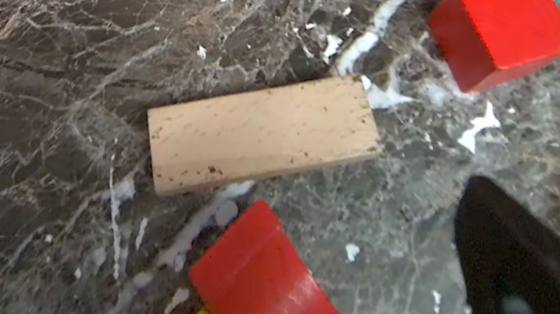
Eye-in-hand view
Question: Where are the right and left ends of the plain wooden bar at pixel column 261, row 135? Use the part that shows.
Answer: column 373, row 113 and column 151, row 156

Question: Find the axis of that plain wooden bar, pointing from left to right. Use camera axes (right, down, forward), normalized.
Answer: [0.97, -0.19, 0.12]

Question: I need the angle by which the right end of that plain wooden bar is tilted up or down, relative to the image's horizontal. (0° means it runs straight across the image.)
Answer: 11° up

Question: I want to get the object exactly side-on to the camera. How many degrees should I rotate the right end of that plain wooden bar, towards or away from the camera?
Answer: Turn it 6° towards the camera

